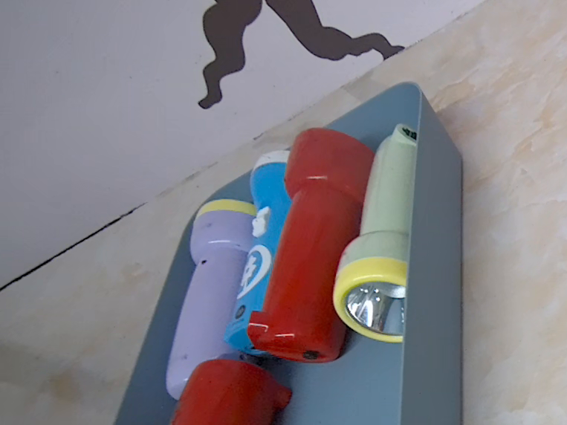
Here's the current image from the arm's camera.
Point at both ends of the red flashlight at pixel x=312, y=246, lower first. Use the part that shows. x=287, y=359 and x=338, y=131
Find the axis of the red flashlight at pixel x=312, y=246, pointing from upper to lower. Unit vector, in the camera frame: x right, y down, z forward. (-0.26, 0.85, -0.46)
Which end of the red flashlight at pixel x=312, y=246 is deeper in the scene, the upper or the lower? Upper.
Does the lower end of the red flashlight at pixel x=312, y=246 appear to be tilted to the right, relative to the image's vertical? Nope.
